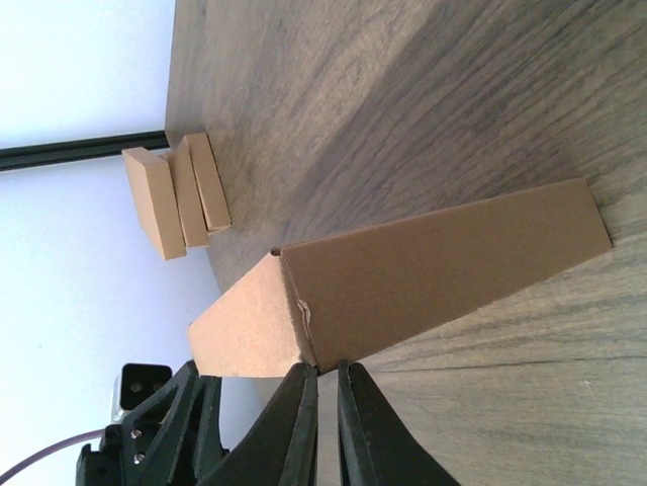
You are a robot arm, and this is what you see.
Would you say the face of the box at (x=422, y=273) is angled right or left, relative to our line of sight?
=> right
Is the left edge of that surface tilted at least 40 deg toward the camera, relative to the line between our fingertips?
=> nope
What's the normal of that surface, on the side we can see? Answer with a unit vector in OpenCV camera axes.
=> (0.39, -0.26, -0.88)
